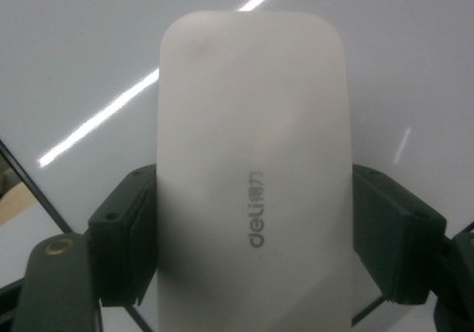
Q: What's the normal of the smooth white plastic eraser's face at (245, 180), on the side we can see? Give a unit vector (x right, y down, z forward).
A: x=0.07, y=-0.06, z=-1.00
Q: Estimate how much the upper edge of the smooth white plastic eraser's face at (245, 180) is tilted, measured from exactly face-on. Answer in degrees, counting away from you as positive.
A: 1
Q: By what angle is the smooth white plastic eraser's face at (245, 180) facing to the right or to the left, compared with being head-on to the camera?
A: right by 5 deg
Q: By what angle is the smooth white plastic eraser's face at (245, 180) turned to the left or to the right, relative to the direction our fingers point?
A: right by 1 deg
